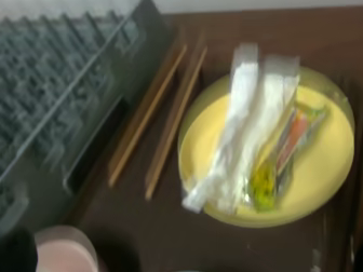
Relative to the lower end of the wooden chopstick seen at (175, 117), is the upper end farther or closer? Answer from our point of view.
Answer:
farther
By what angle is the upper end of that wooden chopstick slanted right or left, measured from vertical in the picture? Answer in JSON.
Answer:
{"direction": "right", "degrees": 20}
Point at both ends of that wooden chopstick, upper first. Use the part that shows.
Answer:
(205, 36) and (144, 198)
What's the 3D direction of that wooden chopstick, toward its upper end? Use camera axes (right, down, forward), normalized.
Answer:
(0.27, -0.79, 0.55)
